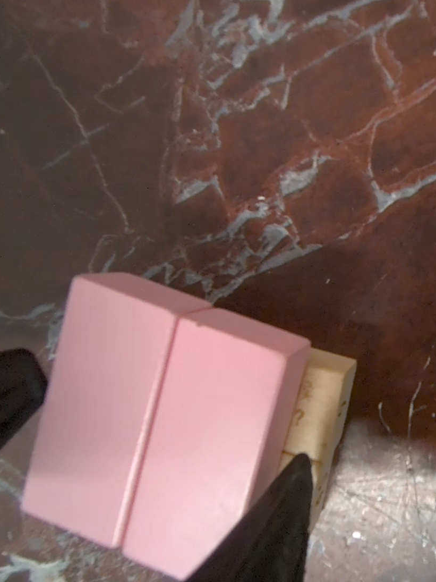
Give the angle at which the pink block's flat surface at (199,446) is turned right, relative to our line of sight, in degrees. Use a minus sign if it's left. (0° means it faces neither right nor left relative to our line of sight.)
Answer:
-37
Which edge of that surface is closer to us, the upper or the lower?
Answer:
the upper edge
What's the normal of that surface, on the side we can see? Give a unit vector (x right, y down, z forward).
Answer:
(-0.57, 0.08, -0.82)
